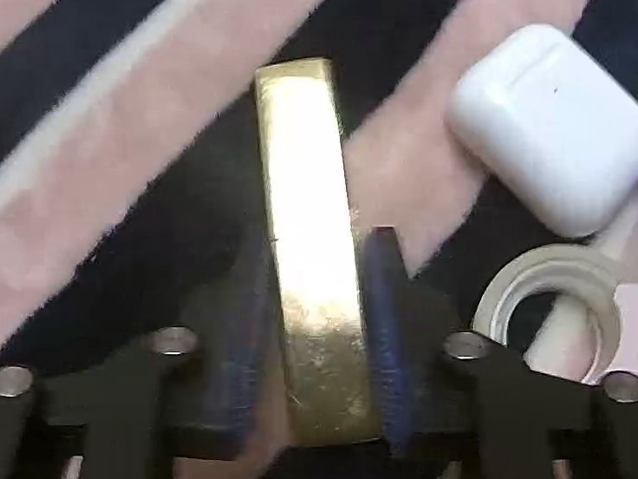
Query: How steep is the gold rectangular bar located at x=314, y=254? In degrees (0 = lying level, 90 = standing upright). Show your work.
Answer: Ends: lower x=341, y=444; upper x=288, y=62
Axis, upper to lower (right, down, forward): x=0.14, y=0.97, z=-0.18
Up: x=-0.01, y=-0.23, z=-0.97
Result: 3°
